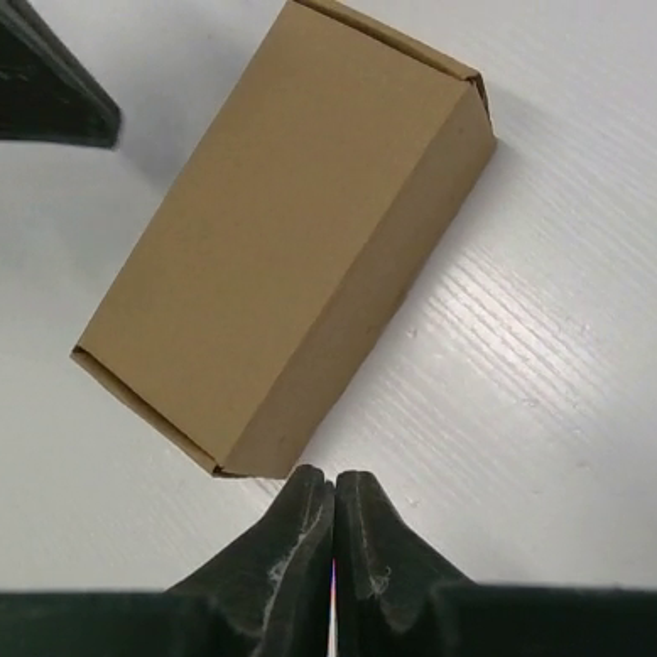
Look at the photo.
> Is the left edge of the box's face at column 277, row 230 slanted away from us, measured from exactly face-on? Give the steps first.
Normal (right, down, forward): (-0.35, -0.18, -0.92)
Result: yep
